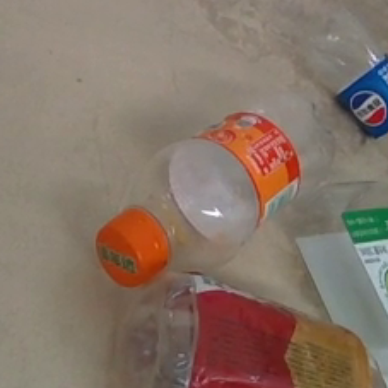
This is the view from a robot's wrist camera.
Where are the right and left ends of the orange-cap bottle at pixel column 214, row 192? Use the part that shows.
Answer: column 316, row 110 and column 108, row 275
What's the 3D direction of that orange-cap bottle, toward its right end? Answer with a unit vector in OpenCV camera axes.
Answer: x=0.67, y=-0.50, z=0.54
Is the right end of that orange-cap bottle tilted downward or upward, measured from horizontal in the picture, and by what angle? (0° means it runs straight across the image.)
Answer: upward by 38 degrees
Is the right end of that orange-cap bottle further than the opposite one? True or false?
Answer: true
